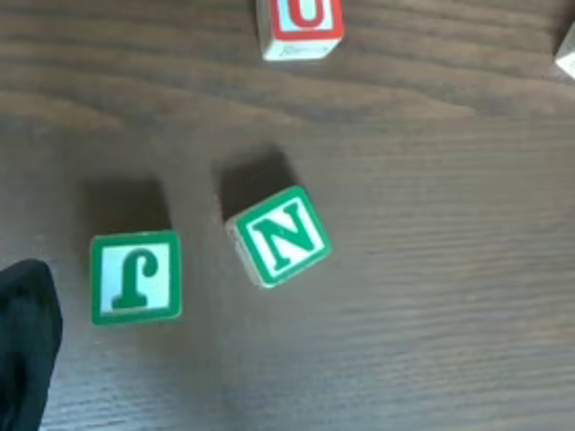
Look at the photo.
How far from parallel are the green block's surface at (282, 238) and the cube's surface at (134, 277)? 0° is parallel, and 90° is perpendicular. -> 1 degree
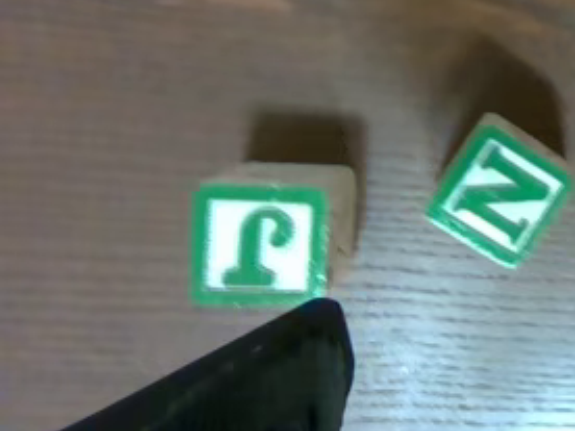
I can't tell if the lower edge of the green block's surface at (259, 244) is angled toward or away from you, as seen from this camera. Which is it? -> away from me
